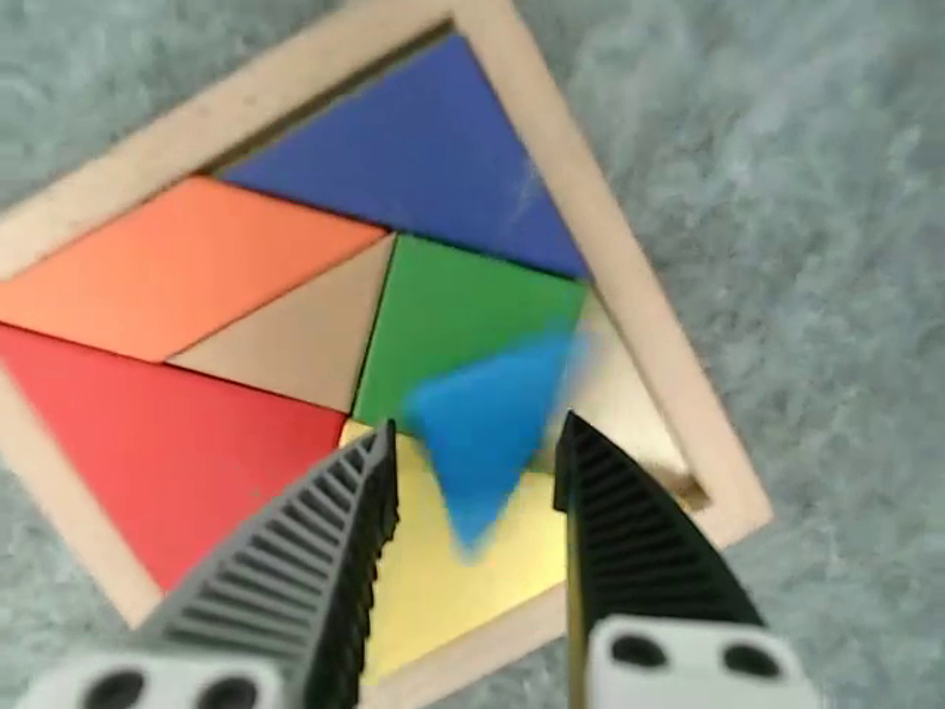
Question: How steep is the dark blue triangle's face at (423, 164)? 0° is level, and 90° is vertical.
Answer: 3°

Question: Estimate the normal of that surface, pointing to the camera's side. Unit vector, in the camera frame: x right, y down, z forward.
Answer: [0.03, 0.14, -0.99]

